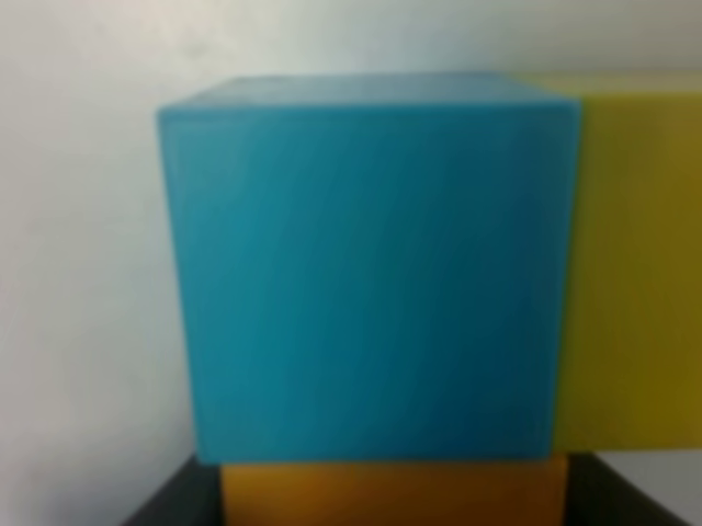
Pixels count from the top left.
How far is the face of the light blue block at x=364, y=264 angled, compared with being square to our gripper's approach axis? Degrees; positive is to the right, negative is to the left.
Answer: 1
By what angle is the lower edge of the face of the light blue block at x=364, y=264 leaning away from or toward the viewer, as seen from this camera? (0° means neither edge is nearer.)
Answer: away by 21°
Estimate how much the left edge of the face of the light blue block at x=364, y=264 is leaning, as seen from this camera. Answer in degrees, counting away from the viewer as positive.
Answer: -3
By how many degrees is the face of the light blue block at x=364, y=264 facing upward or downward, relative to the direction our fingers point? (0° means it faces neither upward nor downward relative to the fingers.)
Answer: up by 1°
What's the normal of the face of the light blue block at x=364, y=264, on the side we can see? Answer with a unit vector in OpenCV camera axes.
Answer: x=0.03, y=0.36, z=-0.93
